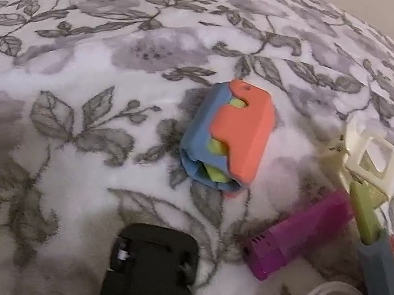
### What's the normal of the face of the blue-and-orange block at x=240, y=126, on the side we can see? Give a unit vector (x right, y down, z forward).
(0.07, -0.62, -0.78)

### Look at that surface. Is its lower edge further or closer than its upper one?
Closer

